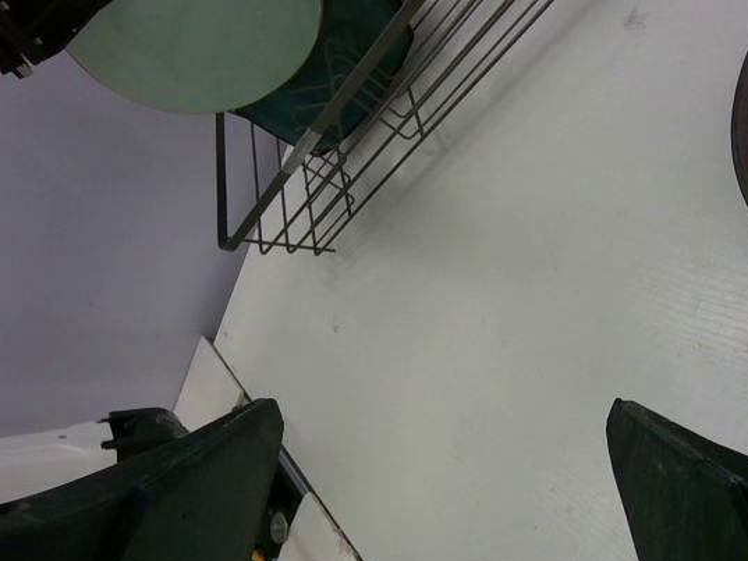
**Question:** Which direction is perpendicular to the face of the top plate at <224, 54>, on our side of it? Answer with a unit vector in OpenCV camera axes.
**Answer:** (0.11, 0.64, -0.76)

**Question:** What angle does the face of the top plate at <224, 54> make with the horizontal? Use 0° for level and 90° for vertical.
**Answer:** 81°

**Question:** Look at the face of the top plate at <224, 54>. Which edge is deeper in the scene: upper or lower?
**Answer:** lower

